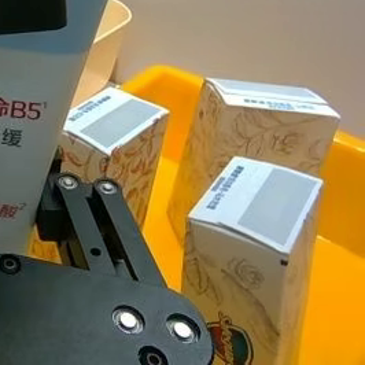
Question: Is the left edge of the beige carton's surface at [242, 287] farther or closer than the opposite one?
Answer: Farther

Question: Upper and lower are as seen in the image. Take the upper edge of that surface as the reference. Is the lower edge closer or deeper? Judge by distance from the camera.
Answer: Deeper

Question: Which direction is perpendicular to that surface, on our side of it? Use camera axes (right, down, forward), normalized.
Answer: (-0.39, 0.43, -0.81)

